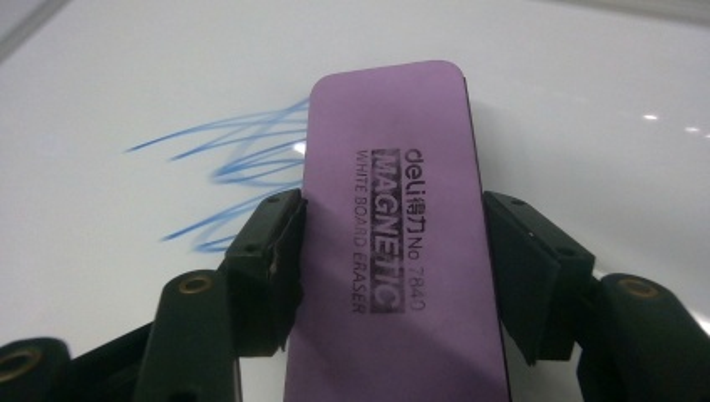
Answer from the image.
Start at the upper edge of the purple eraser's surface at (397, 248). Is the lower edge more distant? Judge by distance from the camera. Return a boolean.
False
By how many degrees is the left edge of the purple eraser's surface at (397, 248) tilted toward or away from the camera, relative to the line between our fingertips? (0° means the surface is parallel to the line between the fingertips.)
10 degrees away from the camera
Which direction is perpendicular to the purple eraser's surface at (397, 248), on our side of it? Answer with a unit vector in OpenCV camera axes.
(-0.16, -0.35, -0.92)
